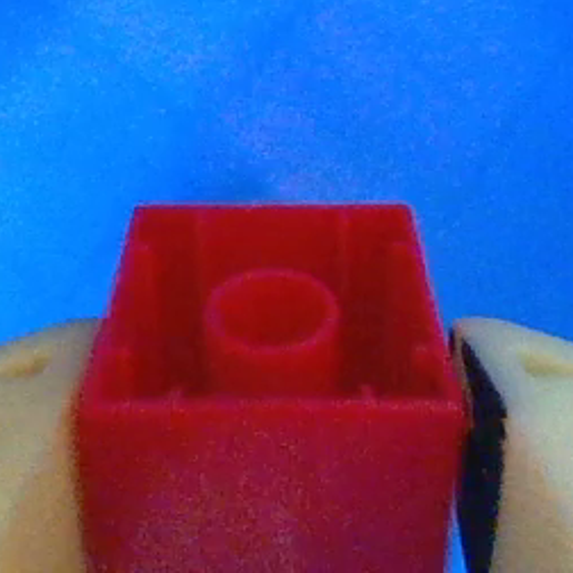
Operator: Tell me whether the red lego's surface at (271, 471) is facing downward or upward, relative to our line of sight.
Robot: Down.
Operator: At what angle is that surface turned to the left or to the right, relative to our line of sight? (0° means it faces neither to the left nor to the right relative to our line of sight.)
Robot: 2 deg right.
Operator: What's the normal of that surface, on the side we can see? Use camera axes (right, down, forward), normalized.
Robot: [0.04, 0.60, -0.80]
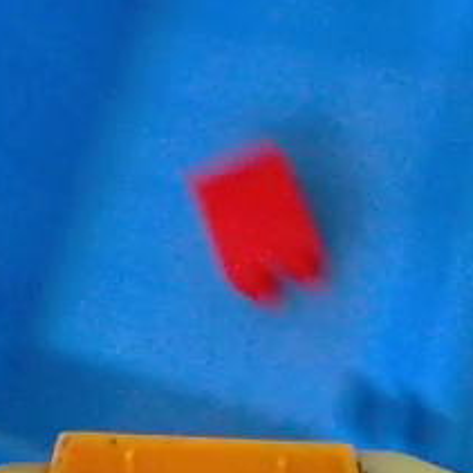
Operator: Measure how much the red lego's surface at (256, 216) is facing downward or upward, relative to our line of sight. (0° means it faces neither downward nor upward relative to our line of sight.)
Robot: 16 deg up.
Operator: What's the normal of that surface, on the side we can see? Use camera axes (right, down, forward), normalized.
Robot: [-0.23, -0.25, -0.94]
